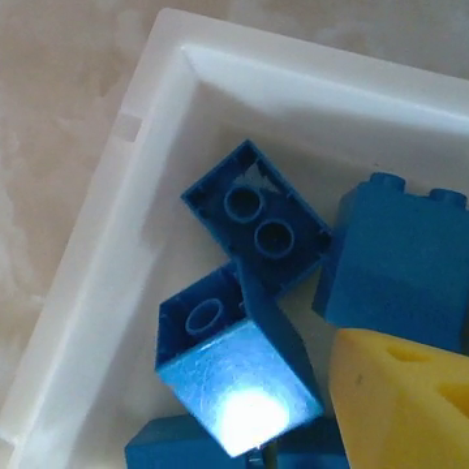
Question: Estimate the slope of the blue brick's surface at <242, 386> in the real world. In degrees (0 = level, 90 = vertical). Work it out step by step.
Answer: Normal (right, down, forward): x=0.02, y=0.31, z=-0.95
Up: x=-0.11, y=-0.05, z=-0.99
Result: 22 degrees.

